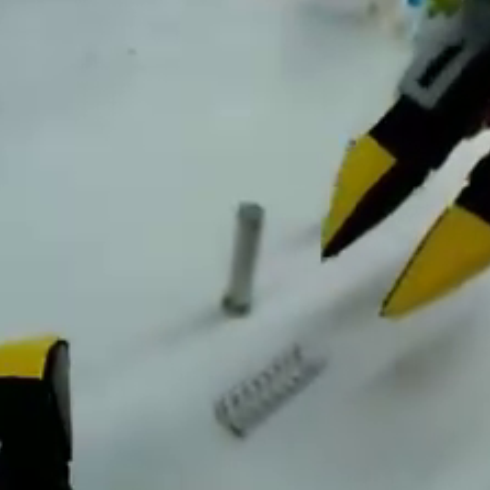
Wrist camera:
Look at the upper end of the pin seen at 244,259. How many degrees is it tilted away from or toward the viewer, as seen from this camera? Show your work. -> Ends: upper 252,202; lower 236,316
Axis, lower to upper (right, down, forward): (0.12, -0.77, -0.63)
Result: 42 degrees toward
